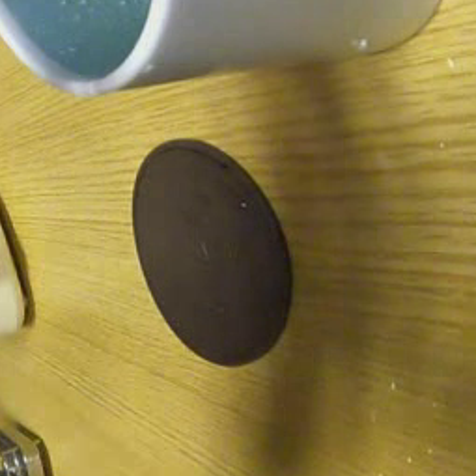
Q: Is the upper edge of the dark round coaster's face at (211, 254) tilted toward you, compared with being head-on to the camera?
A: Yes
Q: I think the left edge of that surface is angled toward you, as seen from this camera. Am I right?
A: No
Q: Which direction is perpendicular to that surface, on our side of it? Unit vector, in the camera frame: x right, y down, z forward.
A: x=-0.71, y=0.23, z=-0.66
